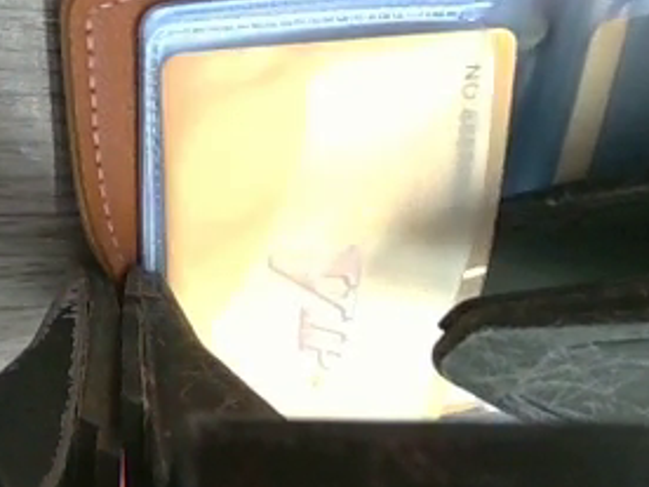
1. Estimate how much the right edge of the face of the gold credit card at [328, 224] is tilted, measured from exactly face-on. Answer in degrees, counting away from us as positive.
24
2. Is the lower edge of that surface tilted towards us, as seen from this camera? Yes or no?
no
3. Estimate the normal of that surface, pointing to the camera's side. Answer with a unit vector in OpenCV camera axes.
[0.35, 0.49, -0.80]
